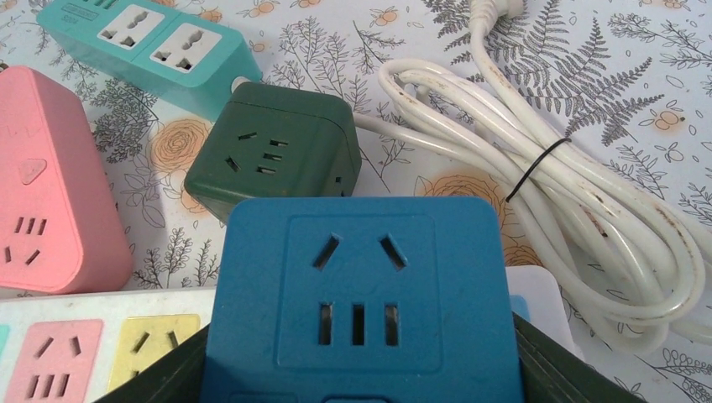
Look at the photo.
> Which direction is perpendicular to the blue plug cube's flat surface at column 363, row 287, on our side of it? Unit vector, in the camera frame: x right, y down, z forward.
(-0.05, -0.41, -0.91)
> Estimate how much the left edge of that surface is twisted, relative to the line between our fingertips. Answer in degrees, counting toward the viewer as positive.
-1
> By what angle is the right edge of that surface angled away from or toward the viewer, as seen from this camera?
Toward the viewer by 2 degrees
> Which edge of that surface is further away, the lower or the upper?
The upper edge
